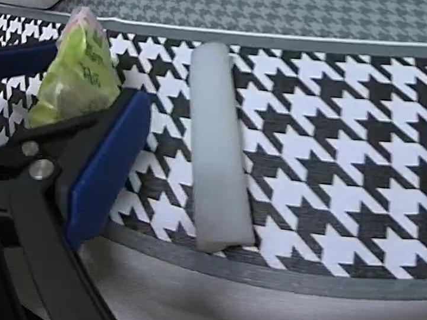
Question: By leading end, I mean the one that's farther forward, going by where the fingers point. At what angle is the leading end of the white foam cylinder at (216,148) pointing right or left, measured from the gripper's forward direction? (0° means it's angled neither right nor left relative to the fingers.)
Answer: left by 11°

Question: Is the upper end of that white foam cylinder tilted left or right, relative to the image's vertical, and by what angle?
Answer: left by 4°

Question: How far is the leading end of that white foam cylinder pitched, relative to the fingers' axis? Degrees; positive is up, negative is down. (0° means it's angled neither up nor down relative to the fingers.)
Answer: 24

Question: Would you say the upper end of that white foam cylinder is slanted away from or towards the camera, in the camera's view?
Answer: away

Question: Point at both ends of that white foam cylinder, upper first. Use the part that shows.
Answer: (211,43) and (227,251)

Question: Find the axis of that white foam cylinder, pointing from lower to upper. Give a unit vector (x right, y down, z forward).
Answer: [-0.04, -0.90, 0.43]

